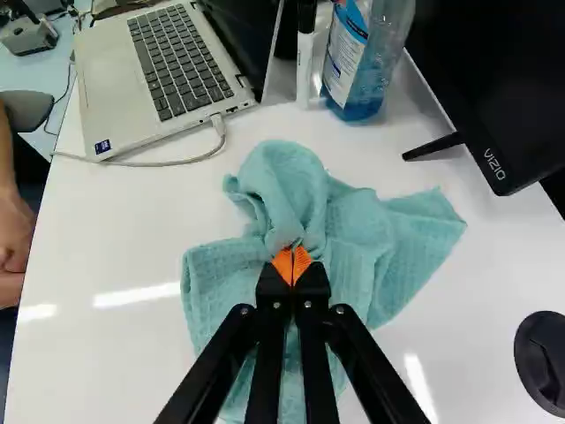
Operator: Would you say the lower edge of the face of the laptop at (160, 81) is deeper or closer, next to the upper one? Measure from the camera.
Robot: closer
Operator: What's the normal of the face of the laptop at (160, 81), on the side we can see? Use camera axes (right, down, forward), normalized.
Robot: x=-0.04, y=-0.39, z=-0.92
